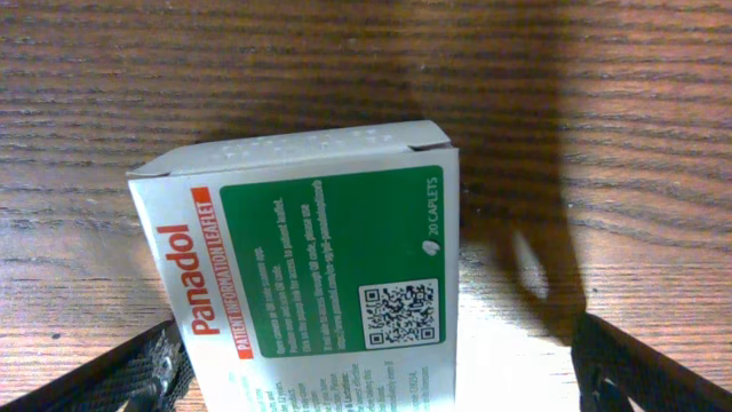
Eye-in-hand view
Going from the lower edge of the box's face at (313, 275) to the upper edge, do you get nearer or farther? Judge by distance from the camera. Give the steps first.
Normal (right, down, forward): x=0.02, y=0.37, z=-0.93
Result: nearer
